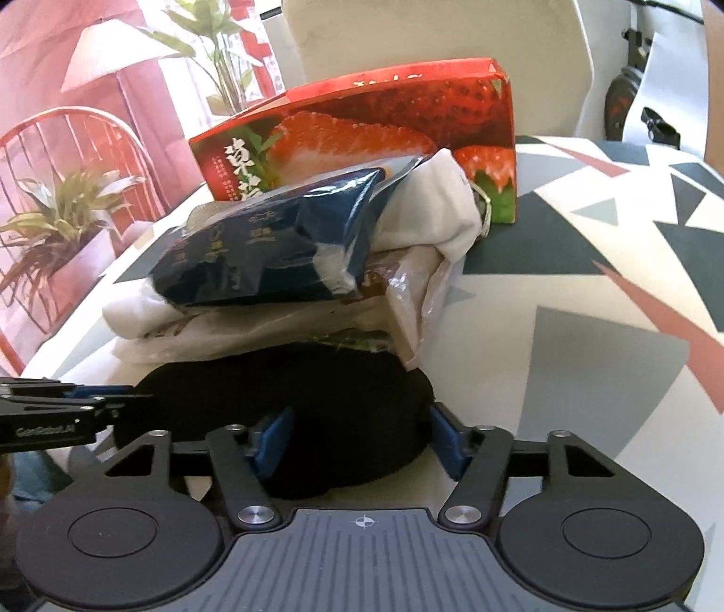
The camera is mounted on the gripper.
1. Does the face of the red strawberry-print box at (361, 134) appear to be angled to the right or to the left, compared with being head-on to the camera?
Left.
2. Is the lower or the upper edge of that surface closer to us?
Upper.
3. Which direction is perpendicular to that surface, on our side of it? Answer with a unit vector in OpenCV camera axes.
[-0.30, 0.69, -0.66]
